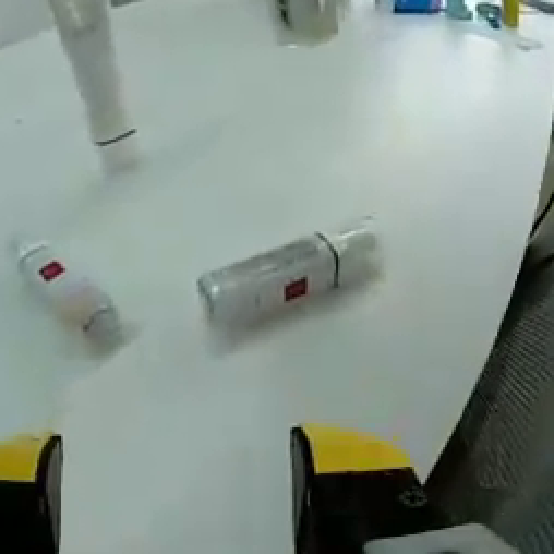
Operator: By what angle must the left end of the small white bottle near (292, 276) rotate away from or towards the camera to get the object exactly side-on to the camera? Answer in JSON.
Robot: {"turn": "away", "degrees": 22}
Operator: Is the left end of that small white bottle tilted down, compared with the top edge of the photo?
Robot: Yes.
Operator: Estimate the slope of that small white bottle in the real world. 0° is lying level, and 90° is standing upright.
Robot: 1 degree.
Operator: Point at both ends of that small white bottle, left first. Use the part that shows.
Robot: (205, 308) and (378, 242)
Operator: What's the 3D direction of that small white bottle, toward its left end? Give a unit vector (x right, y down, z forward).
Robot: [-0.89, 0.32, -0.33]
